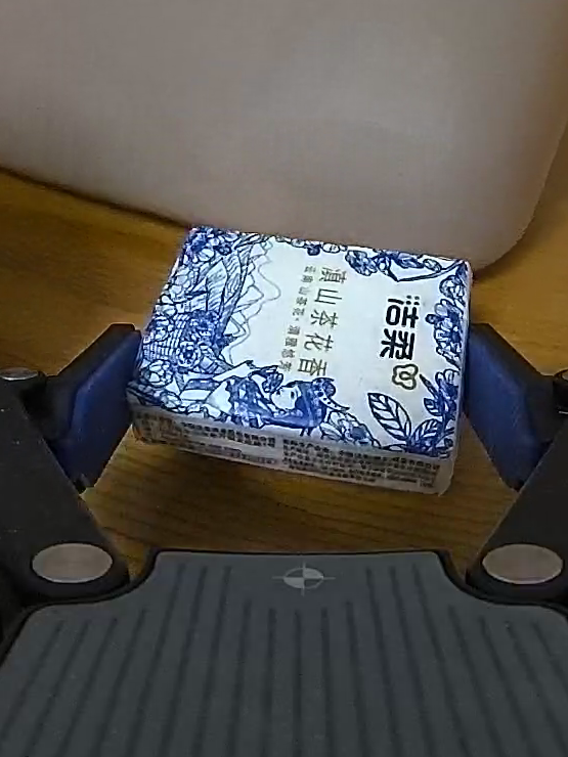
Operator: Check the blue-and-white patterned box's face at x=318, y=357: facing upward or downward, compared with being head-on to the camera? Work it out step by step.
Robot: Normal (right, down, forward): x=-0.05, y=-0.49, z=-0.87
Result: up
